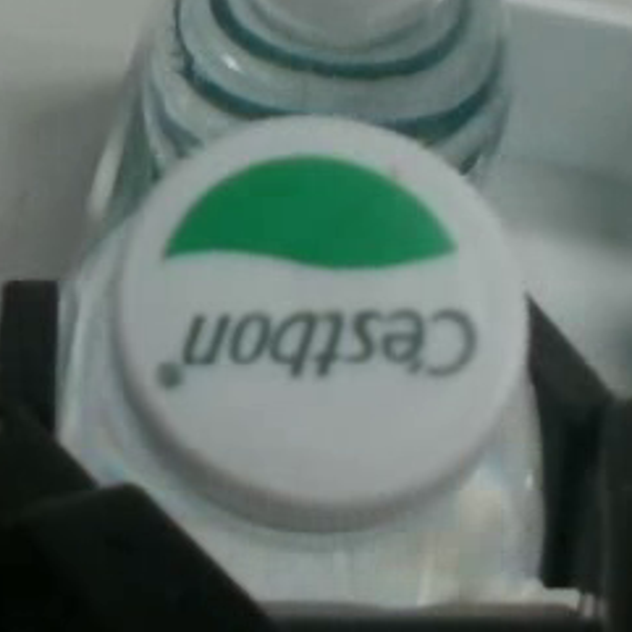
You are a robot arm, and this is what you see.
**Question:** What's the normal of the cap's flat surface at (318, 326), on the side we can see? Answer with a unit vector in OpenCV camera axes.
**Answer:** x=0.03, y=-0.47, z=-0.88

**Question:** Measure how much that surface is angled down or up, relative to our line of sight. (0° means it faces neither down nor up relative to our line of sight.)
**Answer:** 28° up

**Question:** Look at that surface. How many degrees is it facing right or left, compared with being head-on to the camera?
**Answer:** 2° right

